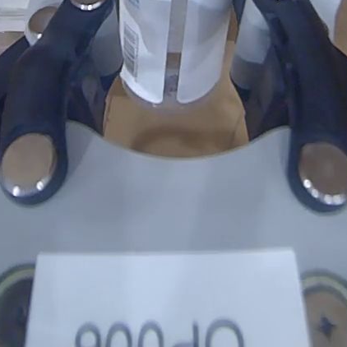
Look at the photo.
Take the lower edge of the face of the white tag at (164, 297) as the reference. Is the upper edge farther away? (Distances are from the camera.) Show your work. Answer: Normal (right, down, forward): [-0.04, -0.34, -0.94]
Result: yes
